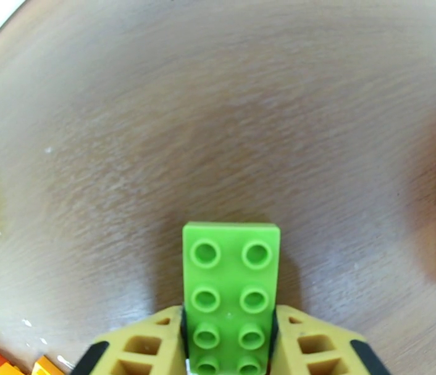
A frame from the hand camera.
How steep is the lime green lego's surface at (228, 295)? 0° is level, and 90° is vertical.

2 deg

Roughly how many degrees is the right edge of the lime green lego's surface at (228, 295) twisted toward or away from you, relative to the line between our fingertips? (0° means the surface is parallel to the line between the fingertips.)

away from me by 2 deg

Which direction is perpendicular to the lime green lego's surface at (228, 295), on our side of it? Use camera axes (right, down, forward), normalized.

[-0.04, -0.01, -1.00]

